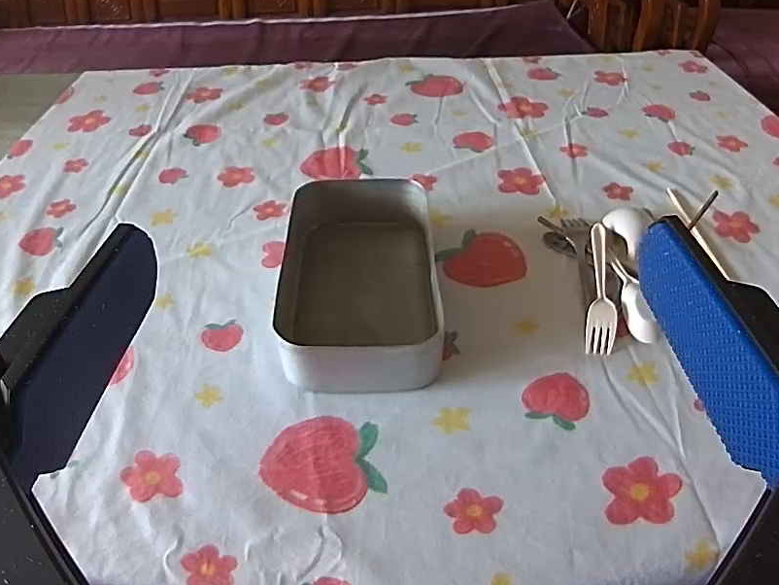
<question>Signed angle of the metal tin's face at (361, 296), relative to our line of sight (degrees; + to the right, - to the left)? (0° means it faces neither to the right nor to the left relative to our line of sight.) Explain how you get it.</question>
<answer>Normal (right, down, forward): x=-0.02, y=-0.71, z=-0.71
Result: -3</answer>
